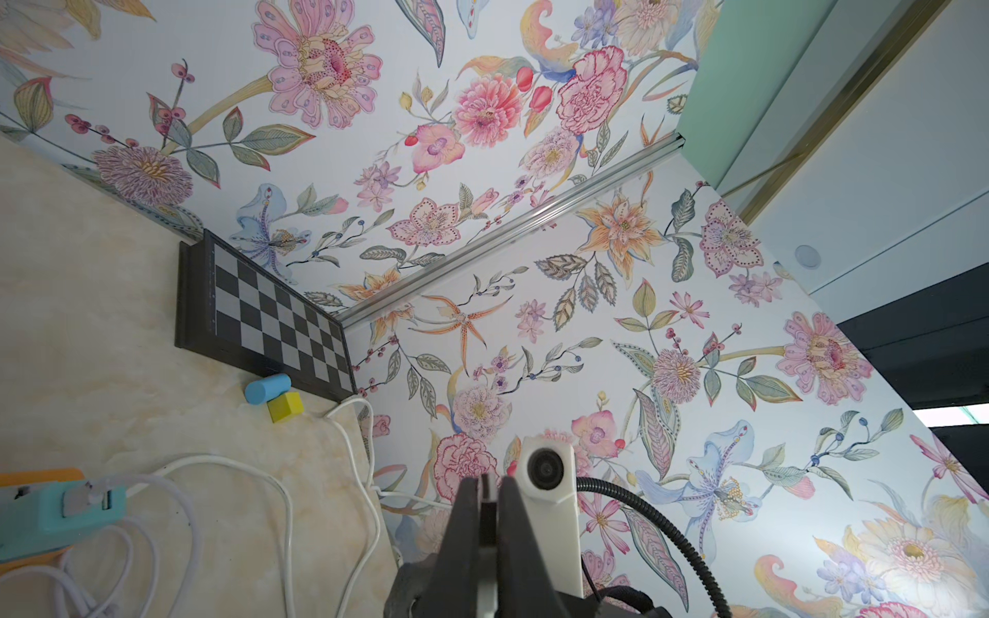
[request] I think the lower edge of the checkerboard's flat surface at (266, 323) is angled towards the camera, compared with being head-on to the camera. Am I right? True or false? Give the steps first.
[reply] Normal (right, down, forward): [0.89, -0.45, 0.02]
Result: True
